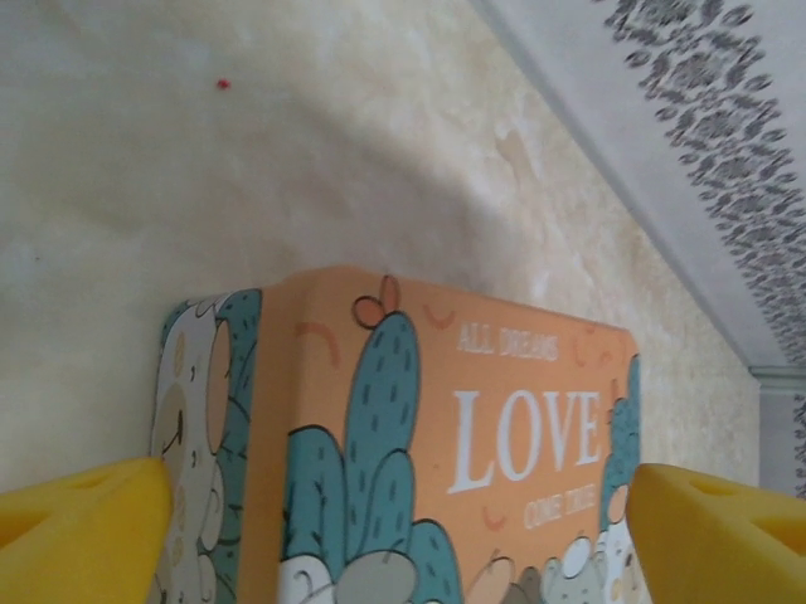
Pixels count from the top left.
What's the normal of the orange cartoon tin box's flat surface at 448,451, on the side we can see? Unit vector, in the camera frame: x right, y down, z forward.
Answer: (0.72, -0.06, -0.70)
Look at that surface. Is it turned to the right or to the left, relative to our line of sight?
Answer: Right.
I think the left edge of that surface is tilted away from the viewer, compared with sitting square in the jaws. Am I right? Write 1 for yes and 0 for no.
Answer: 0
